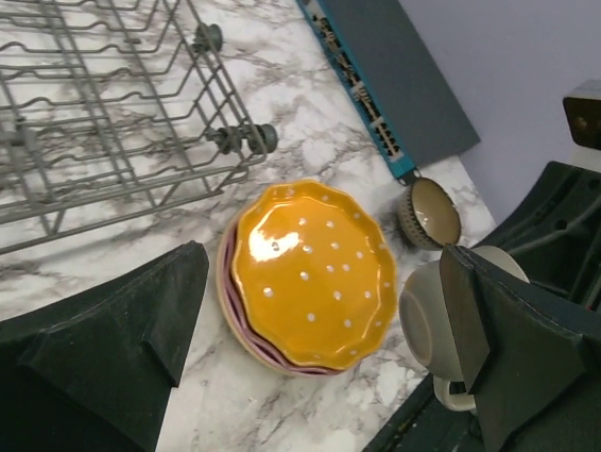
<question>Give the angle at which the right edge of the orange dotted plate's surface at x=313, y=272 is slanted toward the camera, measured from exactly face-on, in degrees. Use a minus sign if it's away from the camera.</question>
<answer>-33</answer>
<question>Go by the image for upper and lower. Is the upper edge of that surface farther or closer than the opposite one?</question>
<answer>Farther.</answer>
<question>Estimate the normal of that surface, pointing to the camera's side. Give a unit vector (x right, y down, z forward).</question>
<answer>x=0.51, y=-0.34, z=-0.79</answer>
